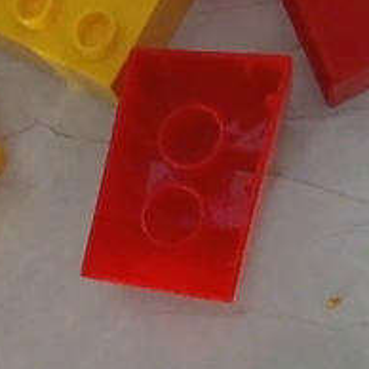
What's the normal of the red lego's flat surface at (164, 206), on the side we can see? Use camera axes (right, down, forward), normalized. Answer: [-0.06, -0.27, -0.96]
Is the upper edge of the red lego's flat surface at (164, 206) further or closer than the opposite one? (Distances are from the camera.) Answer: further
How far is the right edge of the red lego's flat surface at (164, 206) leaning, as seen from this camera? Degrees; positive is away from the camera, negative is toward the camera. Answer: -5
